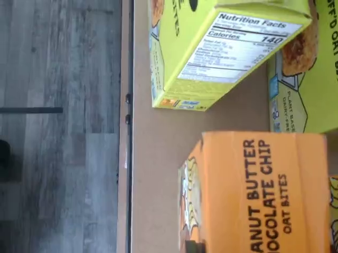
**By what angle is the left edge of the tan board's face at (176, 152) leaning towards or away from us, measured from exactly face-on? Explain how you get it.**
Normal (right, down, forward): (0.15, -0.24, -0.96)
Result: 10 degrees towards us

